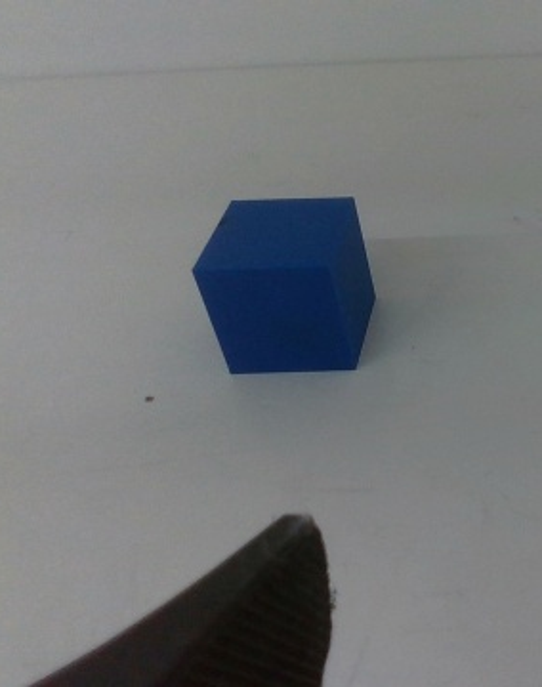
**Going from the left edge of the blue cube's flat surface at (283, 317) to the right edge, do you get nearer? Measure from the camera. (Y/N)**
Y

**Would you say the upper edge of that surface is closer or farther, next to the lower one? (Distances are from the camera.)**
Closer

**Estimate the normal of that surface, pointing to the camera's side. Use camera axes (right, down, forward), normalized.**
x=-0.19, y=0.67, z=-0.72

